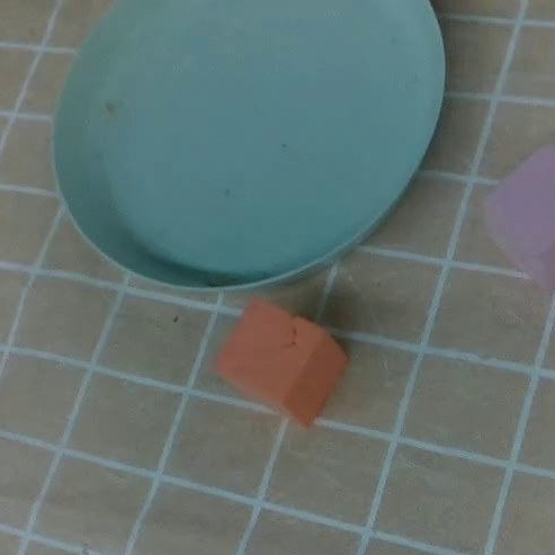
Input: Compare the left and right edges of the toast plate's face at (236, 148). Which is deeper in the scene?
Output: left
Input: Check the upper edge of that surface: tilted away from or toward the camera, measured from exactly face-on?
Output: away
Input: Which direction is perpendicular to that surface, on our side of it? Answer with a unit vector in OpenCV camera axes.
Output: (-0.33, -0.43, -0.84)
